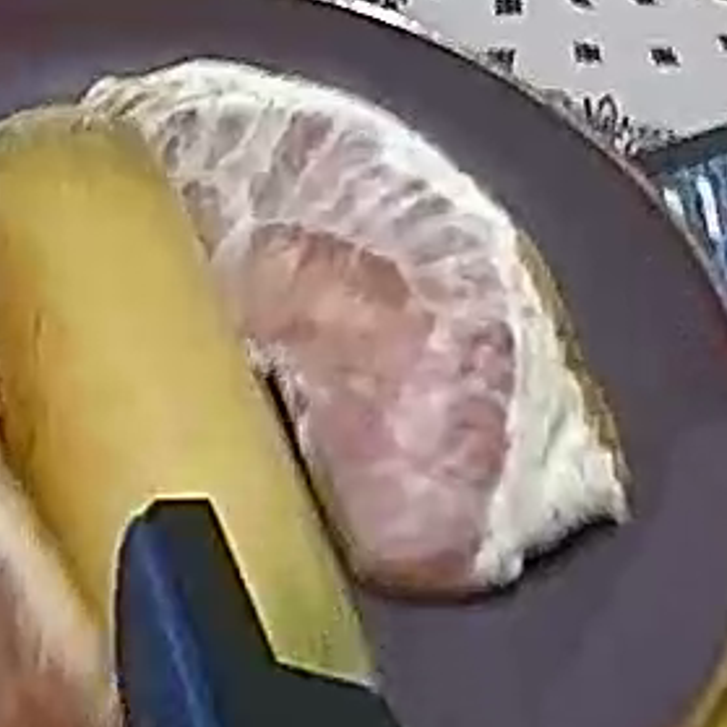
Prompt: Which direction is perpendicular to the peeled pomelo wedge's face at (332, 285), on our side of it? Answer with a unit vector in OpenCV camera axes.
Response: [-0.15, -0.42, -0.90]

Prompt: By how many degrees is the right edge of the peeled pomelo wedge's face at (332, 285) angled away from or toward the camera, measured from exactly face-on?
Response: toward by 11°

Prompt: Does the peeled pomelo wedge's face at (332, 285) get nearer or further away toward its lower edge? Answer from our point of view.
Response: nearer

